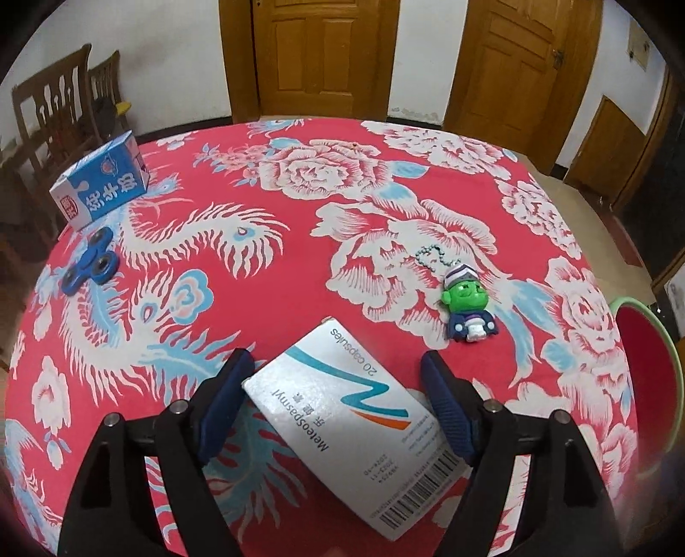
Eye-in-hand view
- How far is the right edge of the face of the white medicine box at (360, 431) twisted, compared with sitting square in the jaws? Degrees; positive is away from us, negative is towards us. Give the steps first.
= Normal (right, down, forward): x=0.07, y=-0.58, z=-0.81
Line between the fingertips: x=1.00, y=0.01, z=0.02
Result: 3
